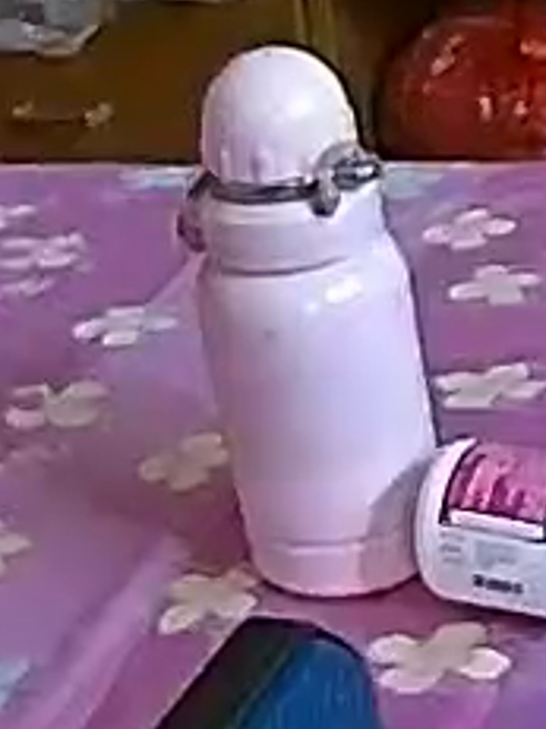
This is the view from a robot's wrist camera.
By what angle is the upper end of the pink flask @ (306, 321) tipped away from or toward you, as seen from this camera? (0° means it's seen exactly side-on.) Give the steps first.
Ends: upper (279, 46); lower (344, 596)
Axis, lower to upper (right, down, forward): x=-0.11, y=-0.93, z=-0.34
Result: 19° toward

